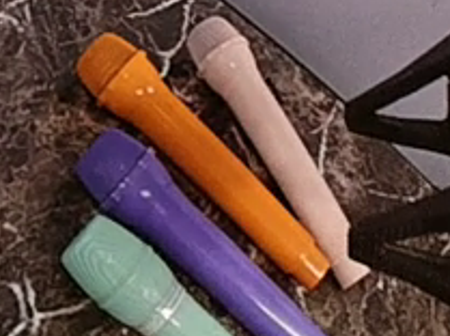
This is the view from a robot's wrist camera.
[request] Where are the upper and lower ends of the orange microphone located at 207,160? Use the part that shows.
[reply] 89,47 and 320,280
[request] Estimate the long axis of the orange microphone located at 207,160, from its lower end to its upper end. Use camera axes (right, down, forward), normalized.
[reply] [-0.71, -0.69, -0.14]
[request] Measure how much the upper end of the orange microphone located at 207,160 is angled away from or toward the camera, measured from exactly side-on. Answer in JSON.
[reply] {"direction": "toward", "degrees": 7}
